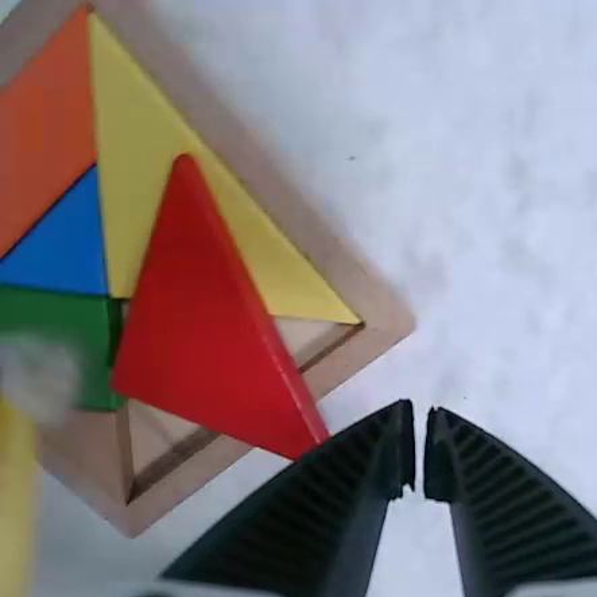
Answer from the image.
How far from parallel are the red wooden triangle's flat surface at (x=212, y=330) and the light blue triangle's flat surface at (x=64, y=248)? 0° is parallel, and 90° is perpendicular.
2°
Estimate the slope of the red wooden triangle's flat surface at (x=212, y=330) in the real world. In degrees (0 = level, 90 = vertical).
2°
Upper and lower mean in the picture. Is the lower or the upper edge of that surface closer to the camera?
the upper edge
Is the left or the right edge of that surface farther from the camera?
the left edge
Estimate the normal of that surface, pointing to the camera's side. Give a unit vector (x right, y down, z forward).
(-0.28, 0.38, -0.88)
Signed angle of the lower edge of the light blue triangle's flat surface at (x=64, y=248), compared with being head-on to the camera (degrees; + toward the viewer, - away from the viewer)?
-23
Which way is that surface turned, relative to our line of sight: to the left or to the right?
left
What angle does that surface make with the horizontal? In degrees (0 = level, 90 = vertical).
0°
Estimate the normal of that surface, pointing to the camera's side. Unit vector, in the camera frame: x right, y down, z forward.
(-0.25, 0.39, -0.89)
